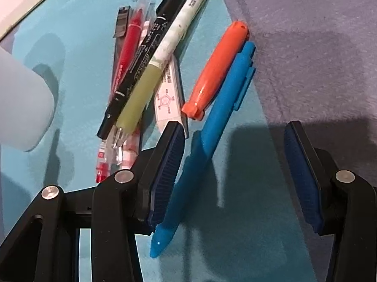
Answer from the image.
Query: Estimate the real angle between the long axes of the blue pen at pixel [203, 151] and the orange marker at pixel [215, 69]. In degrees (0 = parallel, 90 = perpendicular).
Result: 5 degrees.
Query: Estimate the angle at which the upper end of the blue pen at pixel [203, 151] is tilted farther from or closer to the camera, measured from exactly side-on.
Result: 0 degrees.
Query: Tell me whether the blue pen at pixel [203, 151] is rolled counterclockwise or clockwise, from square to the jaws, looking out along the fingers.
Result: Clockwise.
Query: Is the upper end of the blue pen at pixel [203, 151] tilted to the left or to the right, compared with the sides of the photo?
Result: To the right.
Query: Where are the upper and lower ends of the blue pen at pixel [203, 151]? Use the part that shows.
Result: [253, 42] and [153, 257]
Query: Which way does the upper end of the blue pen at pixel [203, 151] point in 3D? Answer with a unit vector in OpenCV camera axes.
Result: [0.43, -0.90, 0.01]
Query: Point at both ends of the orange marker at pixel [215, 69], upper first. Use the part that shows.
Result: [242, 21] and [189, 117]
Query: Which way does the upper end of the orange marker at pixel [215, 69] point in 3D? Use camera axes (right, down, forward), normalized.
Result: [0.47, -0.88, -0.05]
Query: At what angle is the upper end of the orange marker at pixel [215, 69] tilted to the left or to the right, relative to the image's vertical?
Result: To the right by 29 degrees.
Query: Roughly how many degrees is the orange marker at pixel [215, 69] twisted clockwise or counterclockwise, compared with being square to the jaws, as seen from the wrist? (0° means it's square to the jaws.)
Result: Clockwise by 31 degrees.
